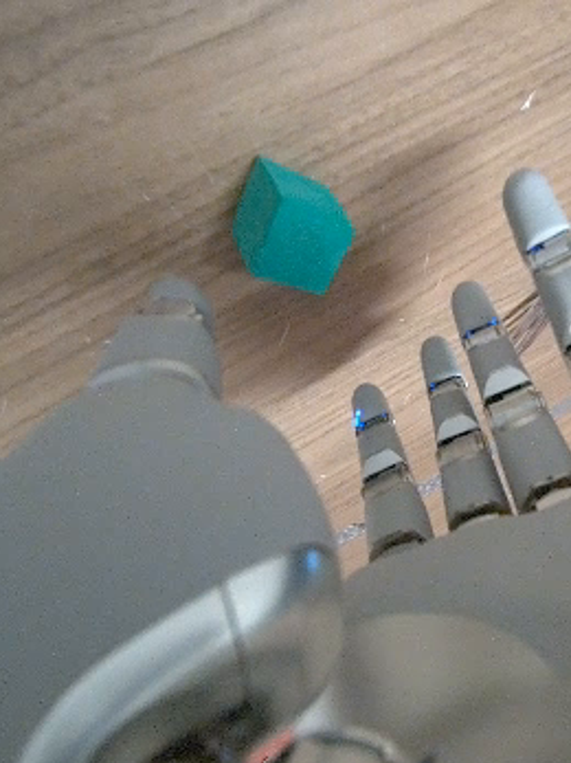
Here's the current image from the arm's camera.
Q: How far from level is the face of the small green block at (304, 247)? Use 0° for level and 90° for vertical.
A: 4°
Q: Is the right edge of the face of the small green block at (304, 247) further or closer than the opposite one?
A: further
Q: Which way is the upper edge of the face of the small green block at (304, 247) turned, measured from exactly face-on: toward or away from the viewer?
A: toward
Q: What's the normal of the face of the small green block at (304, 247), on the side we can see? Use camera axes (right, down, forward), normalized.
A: x=0.28, y=0.62, z=-0.73
